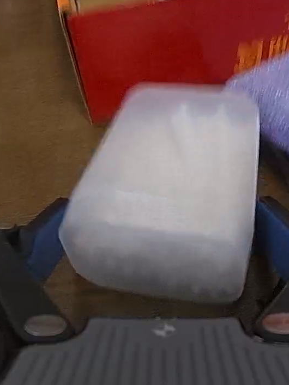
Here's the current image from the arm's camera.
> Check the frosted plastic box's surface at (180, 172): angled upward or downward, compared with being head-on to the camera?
up
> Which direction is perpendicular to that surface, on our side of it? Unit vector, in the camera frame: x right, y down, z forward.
x=-0.08, y=-0.68, z=-0.72
